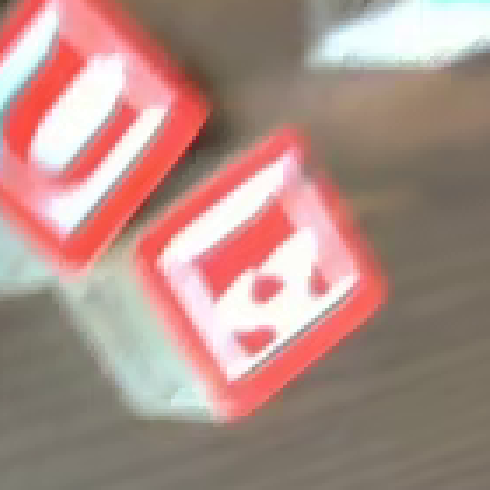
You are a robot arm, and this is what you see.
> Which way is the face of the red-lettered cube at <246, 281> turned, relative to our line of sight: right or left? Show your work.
Normal (right, down, forward): x=0.53, y=-0.09, z=-0.84
Result: Right.
